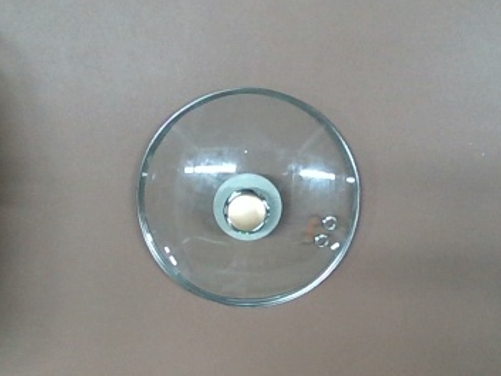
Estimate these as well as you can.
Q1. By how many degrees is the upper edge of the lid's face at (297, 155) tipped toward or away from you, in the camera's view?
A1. Toward me by 5°

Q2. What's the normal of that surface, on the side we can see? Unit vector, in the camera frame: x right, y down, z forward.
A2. x=-0.03, y=0.15, z=-0.99

